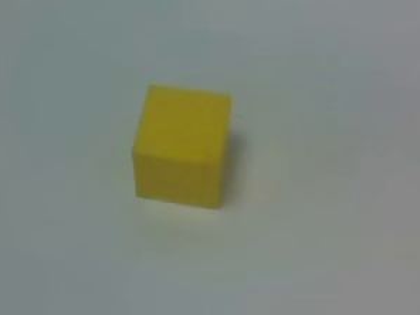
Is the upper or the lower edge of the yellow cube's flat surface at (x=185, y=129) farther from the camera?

Upper

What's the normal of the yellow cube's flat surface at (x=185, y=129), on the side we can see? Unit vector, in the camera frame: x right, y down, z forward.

x=0.03, y=-0.53, z=-0.85

